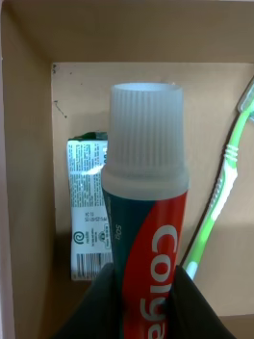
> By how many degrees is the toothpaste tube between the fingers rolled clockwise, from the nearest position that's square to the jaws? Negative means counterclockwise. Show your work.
Ends: upper column 149, row 83; lower column 143, row 338
Axis, lower to upper (right, down, forward): x=0.01, y=-0.97, z=-0.26
Fingers: x=0.06, y=-0.45, z=0.89
Result: 1
